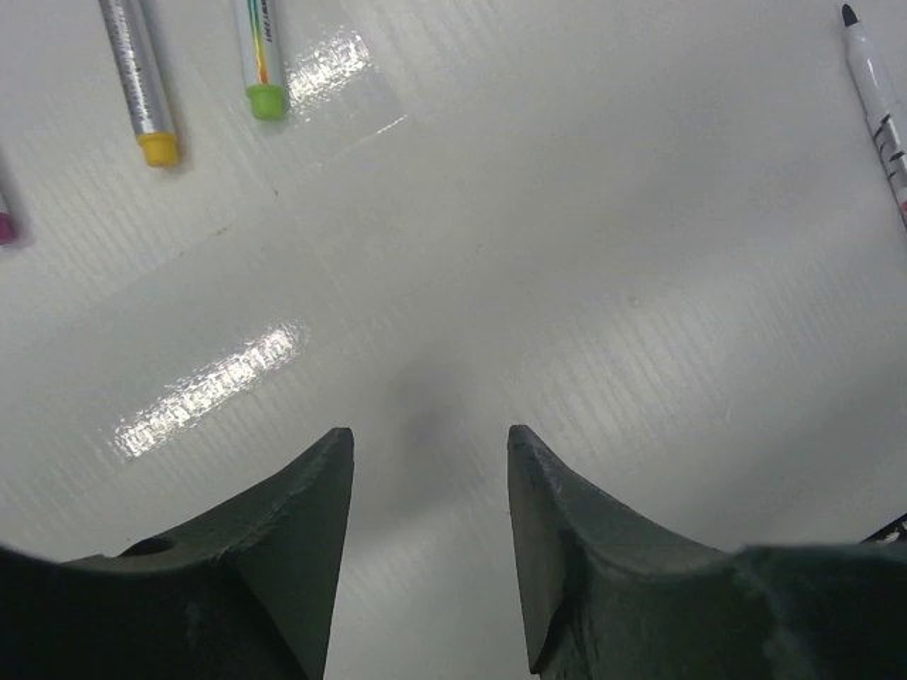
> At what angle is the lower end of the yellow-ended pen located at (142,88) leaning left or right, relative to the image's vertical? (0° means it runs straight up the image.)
14° right
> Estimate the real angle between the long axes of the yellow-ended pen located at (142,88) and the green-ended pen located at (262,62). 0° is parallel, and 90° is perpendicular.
6°
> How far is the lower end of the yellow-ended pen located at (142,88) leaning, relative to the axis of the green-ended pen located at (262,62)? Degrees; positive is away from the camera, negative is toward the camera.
-3
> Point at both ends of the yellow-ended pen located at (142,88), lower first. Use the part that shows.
(162,166) and (119,0)
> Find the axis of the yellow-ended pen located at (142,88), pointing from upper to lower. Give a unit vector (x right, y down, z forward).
[0.20, 0.97, 0.10]
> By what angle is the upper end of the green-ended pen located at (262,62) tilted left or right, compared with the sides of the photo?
8° left
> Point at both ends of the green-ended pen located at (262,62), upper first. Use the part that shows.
(254,0) and (270,120)
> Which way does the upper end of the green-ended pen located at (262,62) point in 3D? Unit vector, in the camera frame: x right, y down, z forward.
[-0.11, -0.99, -0.12]
